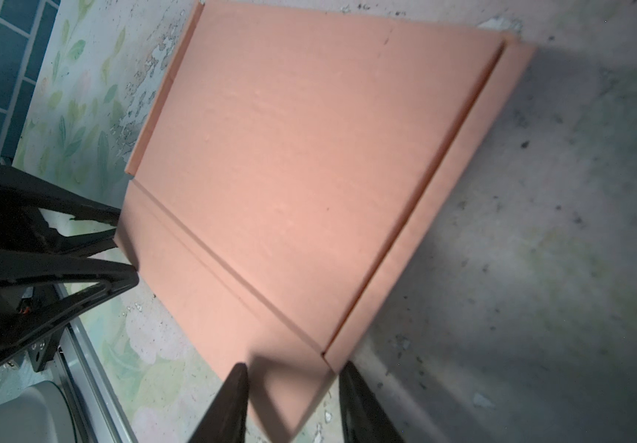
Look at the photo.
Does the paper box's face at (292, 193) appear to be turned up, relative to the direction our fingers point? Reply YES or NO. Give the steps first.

Normal (right, down, forward): x=-0.39, y=-0.17, z=-0.91
Fingers: x=-0.11, y=-0.42, z=0.90
Result: YES

